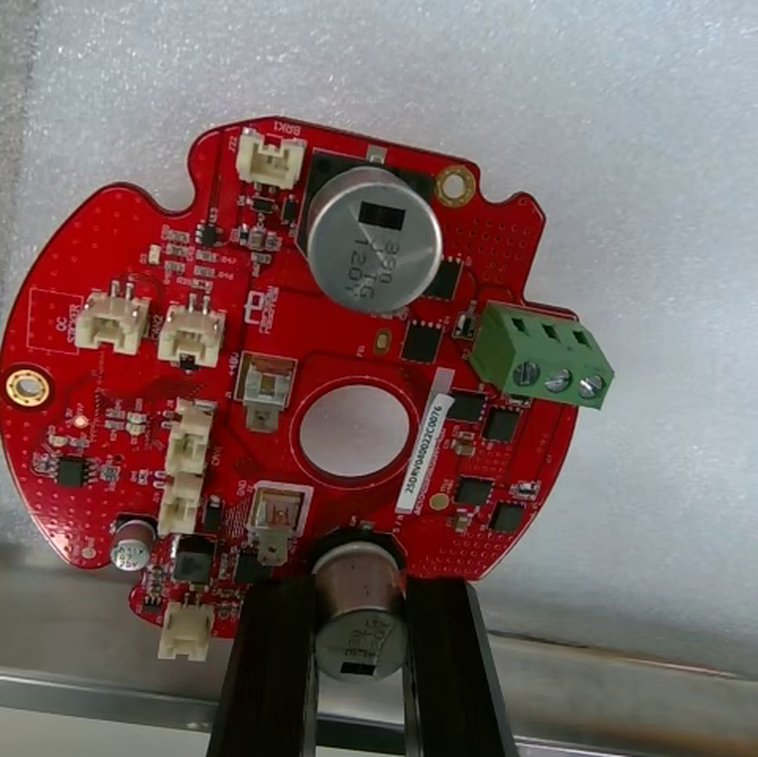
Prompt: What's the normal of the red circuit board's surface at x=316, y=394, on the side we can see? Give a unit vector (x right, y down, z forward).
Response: (0.12, 0.48, -0.87)

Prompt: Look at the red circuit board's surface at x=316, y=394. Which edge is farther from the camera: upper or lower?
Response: The lower edge.

